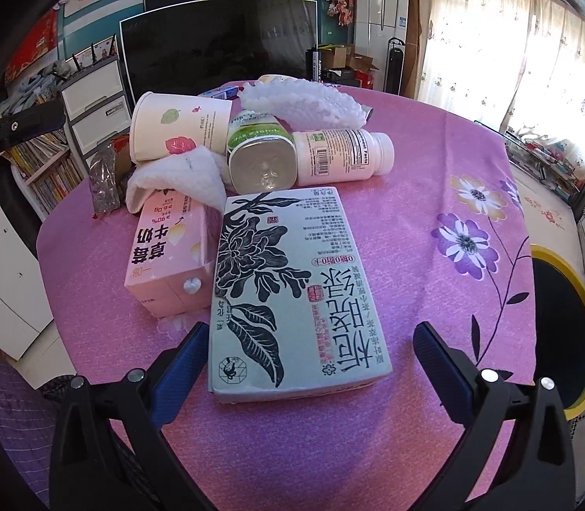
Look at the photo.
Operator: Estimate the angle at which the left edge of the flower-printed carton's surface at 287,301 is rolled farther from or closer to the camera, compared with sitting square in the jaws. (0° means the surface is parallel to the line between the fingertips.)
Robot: Farther from the camera by 1 degree.
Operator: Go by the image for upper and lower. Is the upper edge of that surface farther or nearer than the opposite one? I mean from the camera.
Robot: Farther.
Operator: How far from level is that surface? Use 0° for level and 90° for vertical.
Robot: 0 degrees.
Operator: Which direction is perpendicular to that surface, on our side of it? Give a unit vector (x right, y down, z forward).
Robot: (-0.07, -0.61, -0.79)
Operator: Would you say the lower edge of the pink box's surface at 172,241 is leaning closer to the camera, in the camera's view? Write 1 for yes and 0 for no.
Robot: 1
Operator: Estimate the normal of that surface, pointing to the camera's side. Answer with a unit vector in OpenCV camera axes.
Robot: (-0.06, -0.62, -0.78)
